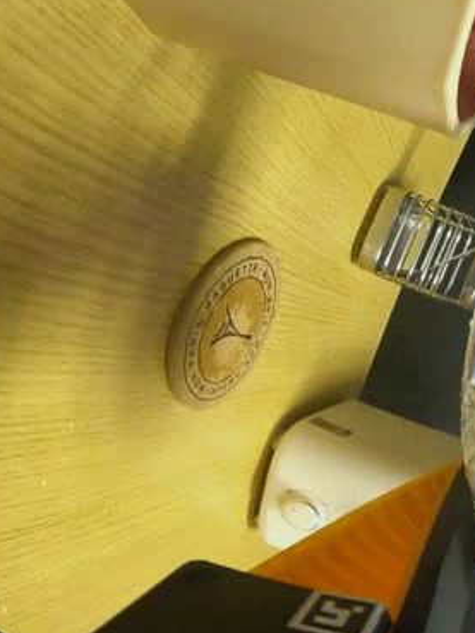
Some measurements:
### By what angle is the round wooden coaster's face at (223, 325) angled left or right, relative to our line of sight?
right by 60 degrees

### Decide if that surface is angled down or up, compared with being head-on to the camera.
down

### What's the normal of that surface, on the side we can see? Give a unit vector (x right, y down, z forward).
(0.84, 0.28, -0.46)

